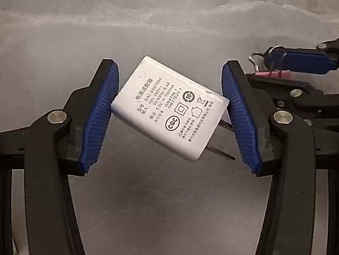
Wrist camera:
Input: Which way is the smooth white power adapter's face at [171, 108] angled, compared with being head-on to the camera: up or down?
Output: up
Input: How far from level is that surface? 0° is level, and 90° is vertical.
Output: 7 degrees
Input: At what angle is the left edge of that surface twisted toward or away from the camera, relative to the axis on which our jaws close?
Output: 2 degrees toward the camera
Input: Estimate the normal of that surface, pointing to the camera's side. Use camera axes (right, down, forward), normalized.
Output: x=0.05, y=-0.16, z=-0.98
